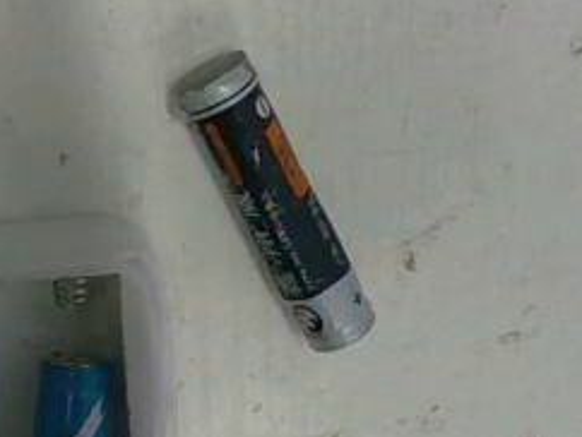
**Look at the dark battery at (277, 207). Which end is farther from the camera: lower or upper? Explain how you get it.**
Ends: lower (344, 347); upper (208, 62)
Axis, upper to lower (right, down, forward): x=0.41, y=0.83, z=0.37
Result: the lower end

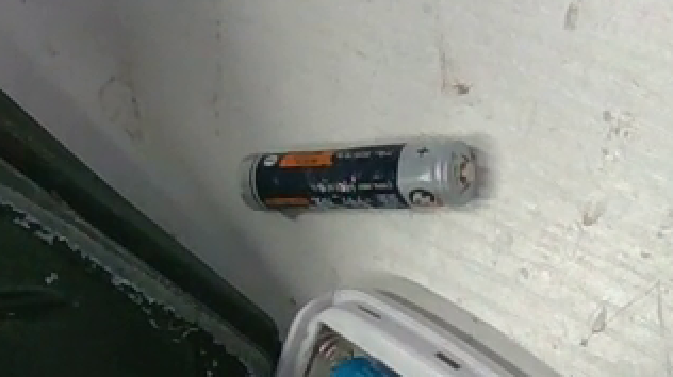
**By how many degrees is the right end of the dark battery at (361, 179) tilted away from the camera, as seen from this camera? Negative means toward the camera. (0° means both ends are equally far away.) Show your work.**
Ends: right (477, 169); left (242, 189)
Axis, left to right (right, down, forward): x=0.82, y=-0.08, z=-0.57
Result: -33

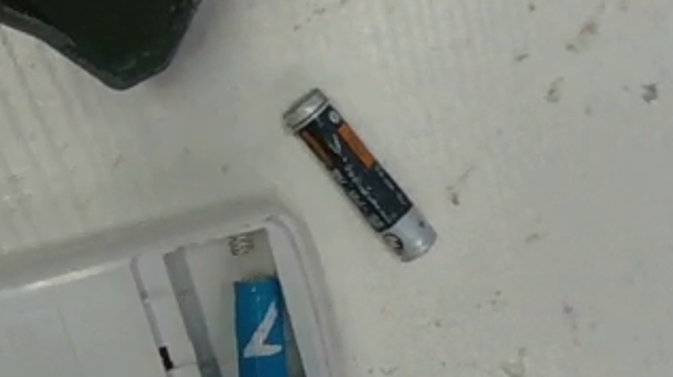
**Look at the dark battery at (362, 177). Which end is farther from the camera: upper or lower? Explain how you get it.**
Ends: lower (422, 254); upper (300, 99)
Axis, upper to lower (right, down, forward): x=0.62, y=0.76, z=0.20
Result: the lower end

